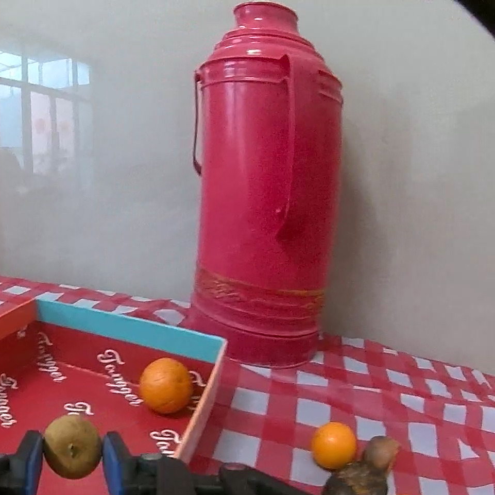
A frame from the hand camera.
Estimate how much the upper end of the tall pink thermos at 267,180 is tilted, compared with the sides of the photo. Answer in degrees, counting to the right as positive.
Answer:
1
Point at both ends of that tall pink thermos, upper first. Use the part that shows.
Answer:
255,1 and 248,363
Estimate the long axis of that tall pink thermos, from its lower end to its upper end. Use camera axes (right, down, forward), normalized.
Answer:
x=0.10, y=-0.97, z=-0.22
